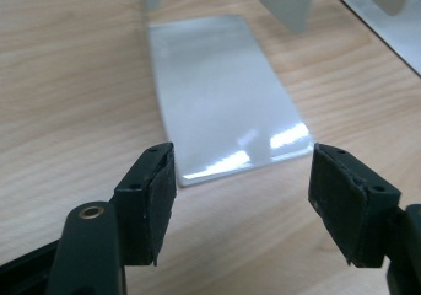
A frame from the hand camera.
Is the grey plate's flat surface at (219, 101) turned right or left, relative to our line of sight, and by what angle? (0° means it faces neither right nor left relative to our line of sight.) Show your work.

Normal (right, down, forward): [0.08, -0.52, -0.85]
Result: 8 degrees right

